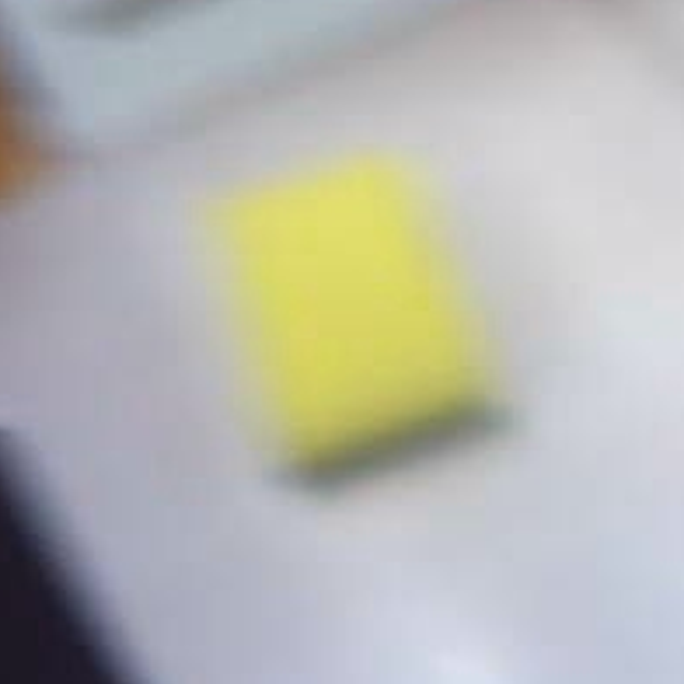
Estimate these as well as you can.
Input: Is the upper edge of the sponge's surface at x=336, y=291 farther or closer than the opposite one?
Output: farther
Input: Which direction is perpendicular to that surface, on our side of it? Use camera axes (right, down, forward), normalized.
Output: [-0.23, -0.56, -0.80]
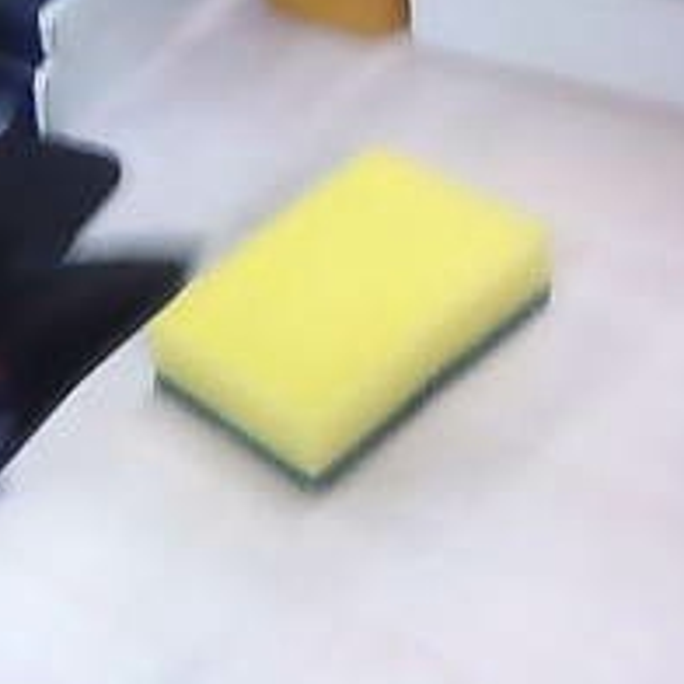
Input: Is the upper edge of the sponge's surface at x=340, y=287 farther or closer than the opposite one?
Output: farther
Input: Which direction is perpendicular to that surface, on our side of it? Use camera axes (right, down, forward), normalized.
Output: [-0.09, -0.66, -0.75]
